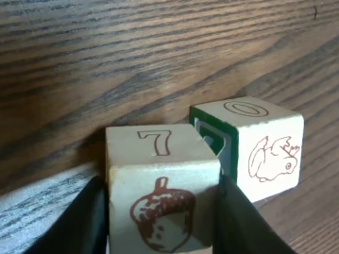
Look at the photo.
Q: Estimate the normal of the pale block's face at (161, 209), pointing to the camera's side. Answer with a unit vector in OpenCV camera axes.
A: [0.18, 0.33, -0.93]
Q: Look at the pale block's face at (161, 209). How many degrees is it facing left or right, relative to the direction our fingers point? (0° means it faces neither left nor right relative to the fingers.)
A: right by 8°
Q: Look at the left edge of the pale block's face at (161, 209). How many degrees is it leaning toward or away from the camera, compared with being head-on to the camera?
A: toward by 11°
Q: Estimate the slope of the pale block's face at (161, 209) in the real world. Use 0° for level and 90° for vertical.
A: 17°
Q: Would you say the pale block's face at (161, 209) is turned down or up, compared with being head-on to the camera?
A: down
